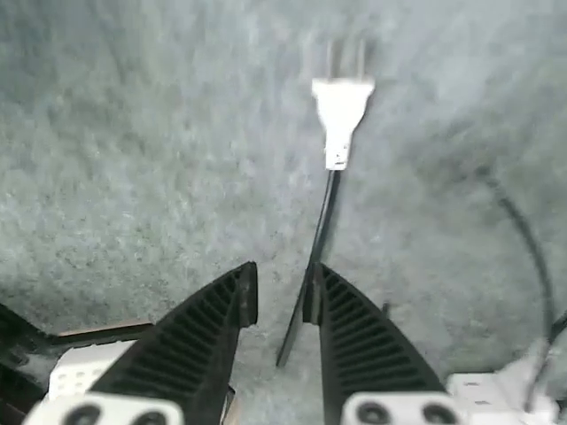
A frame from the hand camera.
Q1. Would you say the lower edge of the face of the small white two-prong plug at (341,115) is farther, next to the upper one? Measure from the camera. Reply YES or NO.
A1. YES

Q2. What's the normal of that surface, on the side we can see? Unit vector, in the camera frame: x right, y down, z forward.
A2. [-0.01, 0.45, -0.89]

